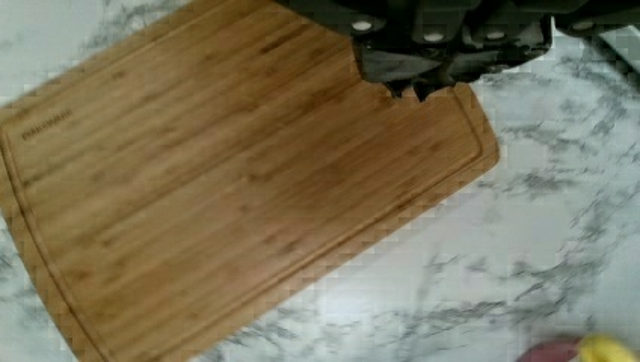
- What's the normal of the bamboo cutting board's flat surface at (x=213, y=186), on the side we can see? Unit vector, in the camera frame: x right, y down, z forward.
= [-0.02, -0.19, -0.98]
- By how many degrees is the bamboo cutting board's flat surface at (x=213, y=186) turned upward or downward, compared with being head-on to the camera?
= 10° up
